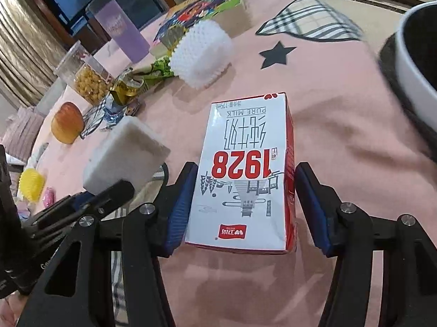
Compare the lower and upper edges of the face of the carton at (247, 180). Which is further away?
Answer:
the upper edge
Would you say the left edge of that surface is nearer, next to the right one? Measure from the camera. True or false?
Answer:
false
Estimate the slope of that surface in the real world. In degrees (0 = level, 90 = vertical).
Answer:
7 deg
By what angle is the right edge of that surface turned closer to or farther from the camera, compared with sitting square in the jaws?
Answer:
closer to the camera by 19 deg
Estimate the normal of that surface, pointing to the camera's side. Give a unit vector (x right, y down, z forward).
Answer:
x=-0.41, y=-0.40, z=-0.82
